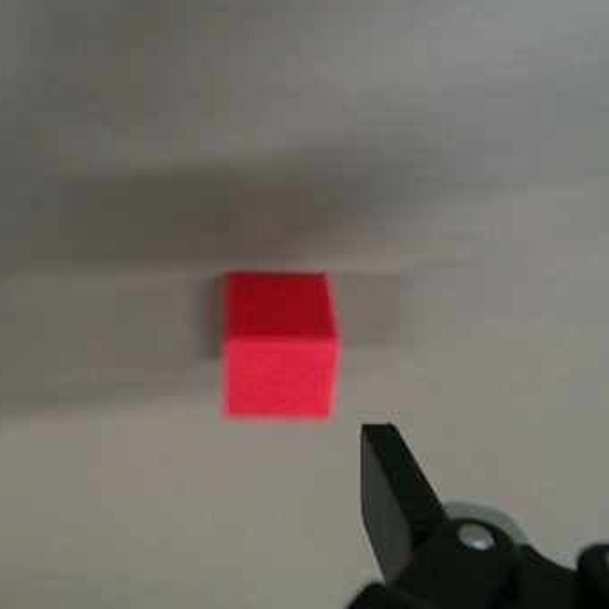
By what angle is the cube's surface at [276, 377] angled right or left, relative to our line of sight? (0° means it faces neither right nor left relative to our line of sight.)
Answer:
Right by 2°.
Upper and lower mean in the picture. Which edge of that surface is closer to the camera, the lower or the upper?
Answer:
The upper edge.
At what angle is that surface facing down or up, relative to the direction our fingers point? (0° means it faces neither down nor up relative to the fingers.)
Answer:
Down by 19°.
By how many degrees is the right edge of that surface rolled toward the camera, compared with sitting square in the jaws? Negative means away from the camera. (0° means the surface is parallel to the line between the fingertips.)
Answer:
4
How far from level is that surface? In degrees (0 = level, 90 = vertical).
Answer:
4°.
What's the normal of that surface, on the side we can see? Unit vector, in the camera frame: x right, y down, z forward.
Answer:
[0.07, 0.58, -0.81]
